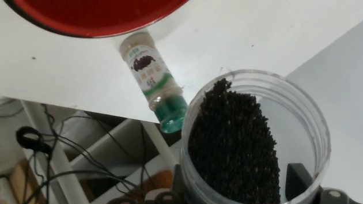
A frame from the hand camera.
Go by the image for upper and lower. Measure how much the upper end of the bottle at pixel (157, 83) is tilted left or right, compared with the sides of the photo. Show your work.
Ends: upper (131, 35); lower (181, 128)
Result: 28 degrees left.
